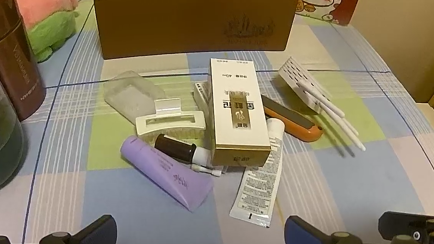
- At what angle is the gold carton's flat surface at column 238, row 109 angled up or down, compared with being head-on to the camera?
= 41 degrees up
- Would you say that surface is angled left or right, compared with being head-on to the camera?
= Right
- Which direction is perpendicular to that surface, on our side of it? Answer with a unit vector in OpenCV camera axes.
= x=0.12, y=-0.62, z=-0.78
